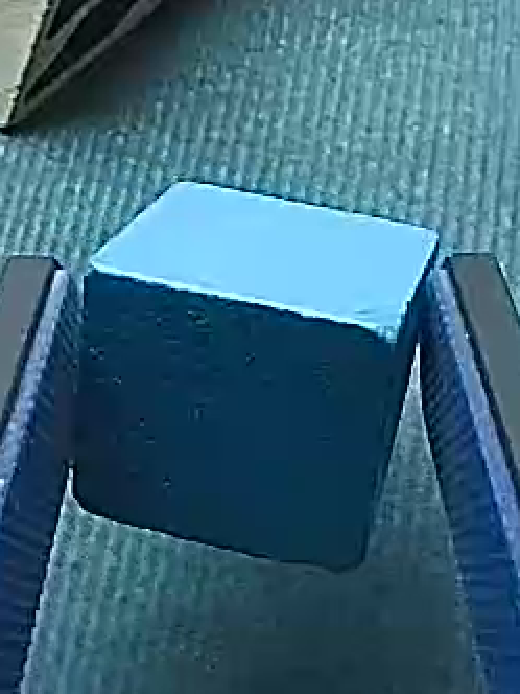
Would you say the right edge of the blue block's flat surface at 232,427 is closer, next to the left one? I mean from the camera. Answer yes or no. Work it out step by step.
Normal (right, down, forward): (-0.21, 0.51, -0.83)
Result: Yes.

